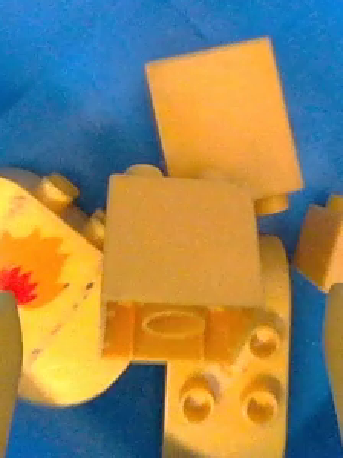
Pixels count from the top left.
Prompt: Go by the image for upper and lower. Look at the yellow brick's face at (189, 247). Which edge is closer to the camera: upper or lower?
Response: the lower edge

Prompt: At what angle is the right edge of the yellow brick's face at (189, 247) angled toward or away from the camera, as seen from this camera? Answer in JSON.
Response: {"direction": "away", "degrees": 7}

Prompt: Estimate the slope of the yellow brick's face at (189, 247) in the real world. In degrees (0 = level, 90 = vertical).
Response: 37°

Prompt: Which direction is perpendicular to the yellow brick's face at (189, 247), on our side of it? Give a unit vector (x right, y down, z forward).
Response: x=0.08, y=-0.47, z=-0.88

